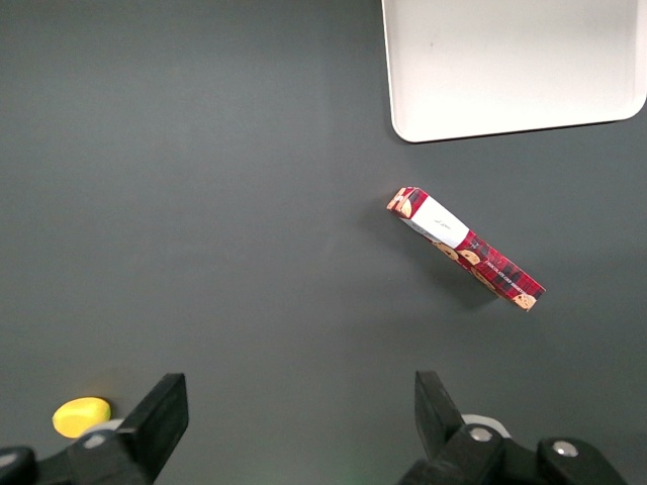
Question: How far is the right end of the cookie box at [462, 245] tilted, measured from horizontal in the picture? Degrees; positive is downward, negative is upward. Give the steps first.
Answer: Ends: right [535, 303]; left [396, 193]
Result: 38

